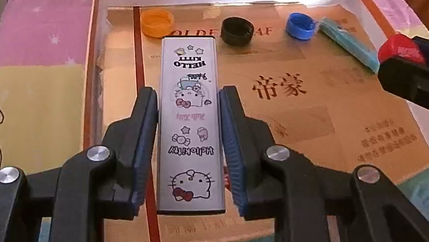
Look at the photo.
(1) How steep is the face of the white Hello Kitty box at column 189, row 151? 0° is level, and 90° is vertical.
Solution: 14 deg.
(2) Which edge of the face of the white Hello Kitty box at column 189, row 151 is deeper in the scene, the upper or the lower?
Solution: The upper edge.
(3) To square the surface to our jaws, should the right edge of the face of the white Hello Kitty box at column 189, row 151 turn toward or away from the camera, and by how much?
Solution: Turn it away from the camera by 2 deg.
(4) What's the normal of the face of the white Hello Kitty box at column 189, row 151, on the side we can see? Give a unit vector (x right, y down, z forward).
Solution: [0.05, -0.27, -0.96]
